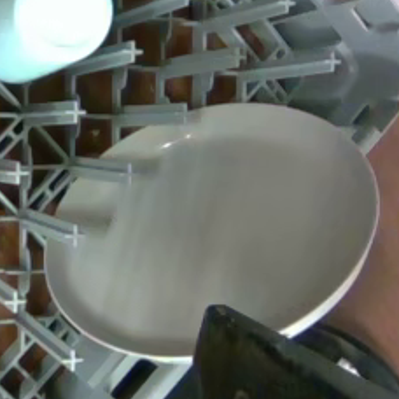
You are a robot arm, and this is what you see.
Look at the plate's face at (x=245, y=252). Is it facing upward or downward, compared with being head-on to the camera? up
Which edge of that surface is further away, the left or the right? left
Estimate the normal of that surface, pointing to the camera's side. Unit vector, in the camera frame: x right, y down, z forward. (-0.53, -0.62, -0.57)
